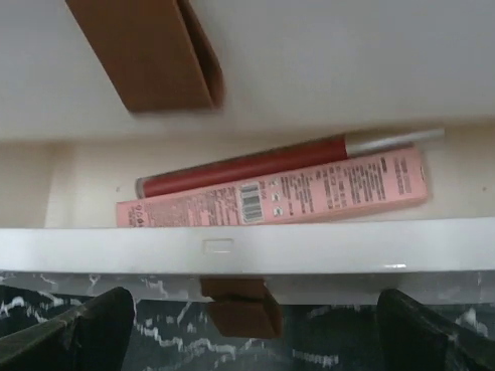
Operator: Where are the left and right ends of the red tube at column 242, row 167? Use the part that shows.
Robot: column 136, row 190 and column 346, row 146
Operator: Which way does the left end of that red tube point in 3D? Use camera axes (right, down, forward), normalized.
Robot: [-0.95, 0.19, 0.23]
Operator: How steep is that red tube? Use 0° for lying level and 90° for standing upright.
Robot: 2 degrees
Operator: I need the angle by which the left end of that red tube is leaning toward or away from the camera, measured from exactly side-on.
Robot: 14 degrees away
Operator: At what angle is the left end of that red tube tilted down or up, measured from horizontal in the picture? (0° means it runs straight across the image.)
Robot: 12 degrees down
